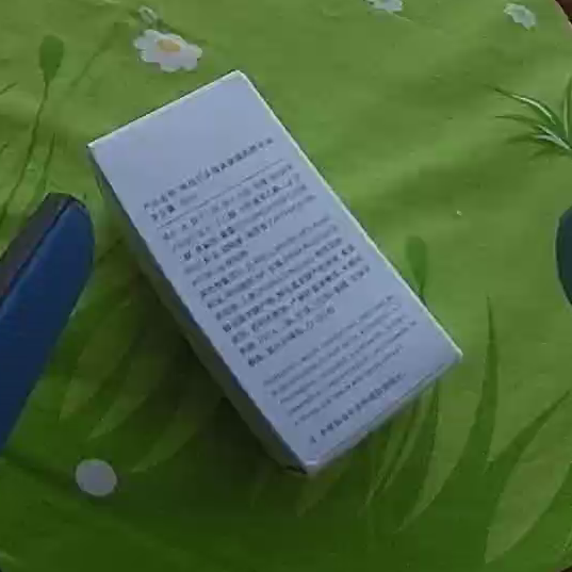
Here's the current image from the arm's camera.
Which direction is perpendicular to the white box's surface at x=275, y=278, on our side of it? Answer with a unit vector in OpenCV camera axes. x=0.12, y=-0.24, z=-0.96
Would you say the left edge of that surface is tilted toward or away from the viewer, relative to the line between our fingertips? toward
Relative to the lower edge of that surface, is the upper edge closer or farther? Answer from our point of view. farther
